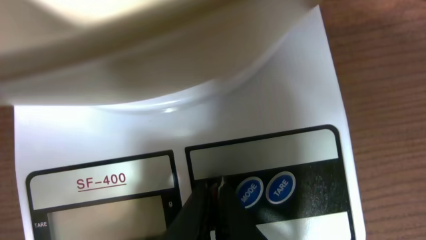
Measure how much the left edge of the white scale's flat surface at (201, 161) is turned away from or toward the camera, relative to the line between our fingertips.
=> away from the camera by 1 degree
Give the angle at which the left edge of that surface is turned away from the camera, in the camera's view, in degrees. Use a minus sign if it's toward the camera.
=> 5
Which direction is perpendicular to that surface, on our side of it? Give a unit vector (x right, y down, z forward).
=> x=-0.03, y=-0.05, z=-1.00
